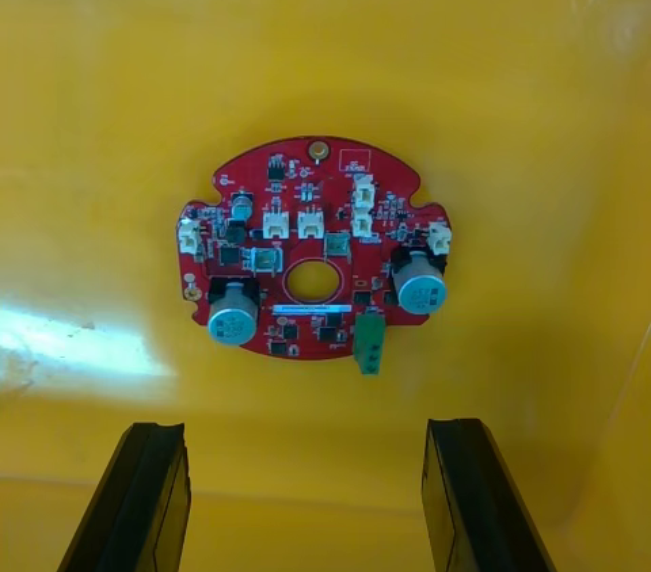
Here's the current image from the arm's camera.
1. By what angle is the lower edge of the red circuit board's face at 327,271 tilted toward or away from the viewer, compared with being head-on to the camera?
31° away from the viewer
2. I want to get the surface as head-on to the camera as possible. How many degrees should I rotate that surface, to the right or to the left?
turn it 5° to the left
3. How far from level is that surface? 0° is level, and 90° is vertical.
4°
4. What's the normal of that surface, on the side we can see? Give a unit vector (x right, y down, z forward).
(0.07, 0.54, -0.84)
